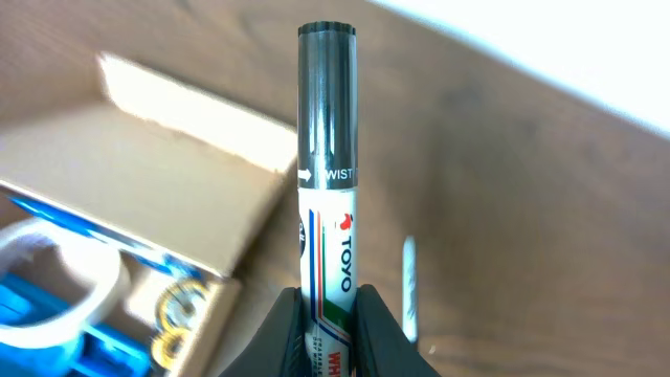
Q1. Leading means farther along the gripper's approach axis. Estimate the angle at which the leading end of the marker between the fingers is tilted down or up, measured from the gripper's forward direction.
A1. Up by 69 degrees

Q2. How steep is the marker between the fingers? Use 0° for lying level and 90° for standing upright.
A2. 20 degrees

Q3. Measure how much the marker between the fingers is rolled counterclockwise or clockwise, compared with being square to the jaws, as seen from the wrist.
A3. 0 degrees

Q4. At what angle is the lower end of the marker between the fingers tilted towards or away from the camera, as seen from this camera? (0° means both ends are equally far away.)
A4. Away by 7 degrees

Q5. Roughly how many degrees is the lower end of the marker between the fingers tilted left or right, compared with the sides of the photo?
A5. Left by 1 degree

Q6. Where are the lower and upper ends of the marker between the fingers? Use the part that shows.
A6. (325, 375) and (330, 22)

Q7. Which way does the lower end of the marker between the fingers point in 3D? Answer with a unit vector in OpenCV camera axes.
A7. x=-0.01, y=1.00, z=0.07

